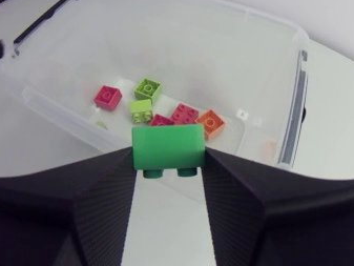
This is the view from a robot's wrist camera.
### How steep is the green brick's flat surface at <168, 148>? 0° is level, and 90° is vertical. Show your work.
Normal (right, down, forward): [0.03, -0.05, -1.00]
Up: [-0.02, -0.44, -0.90]
Result: 24 deg

